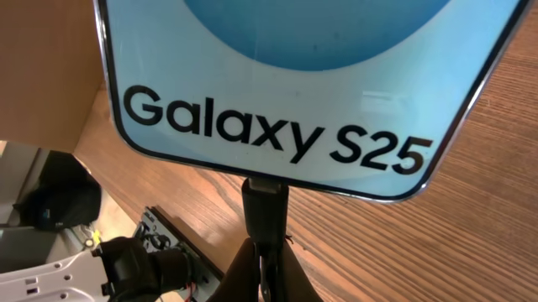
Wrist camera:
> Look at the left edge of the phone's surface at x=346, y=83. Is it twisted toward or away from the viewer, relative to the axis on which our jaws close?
Away
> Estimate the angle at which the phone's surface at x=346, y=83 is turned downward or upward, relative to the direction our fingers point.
Down by 3°
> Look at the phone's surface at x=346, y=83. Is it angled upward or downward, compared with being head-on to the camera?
Down
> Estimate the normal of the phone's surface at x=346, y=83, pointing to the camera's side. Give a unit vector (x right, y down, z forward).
(-0.14, 0.46, -0.88)
